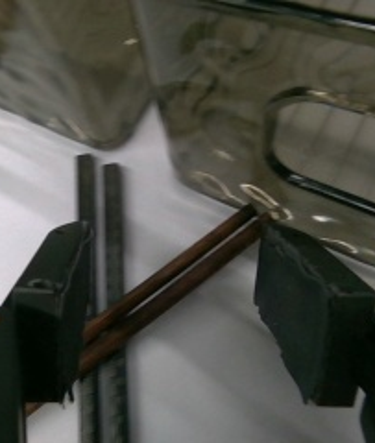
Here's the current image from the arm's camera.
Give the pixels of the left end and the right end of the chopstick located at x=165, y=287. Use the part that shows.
x=70, y=361 and x=259, y=215
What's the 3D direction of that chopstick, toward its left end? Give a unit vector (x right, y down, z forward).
[-0.78, 0.60, -0.20]
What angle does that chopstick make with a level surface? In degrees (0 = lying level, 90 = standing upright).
2°
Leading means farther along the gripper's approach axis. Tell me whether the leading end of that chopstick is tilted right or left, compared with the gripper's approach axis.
right
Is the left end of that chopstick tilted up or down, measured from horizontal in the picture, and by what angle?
down by 38°
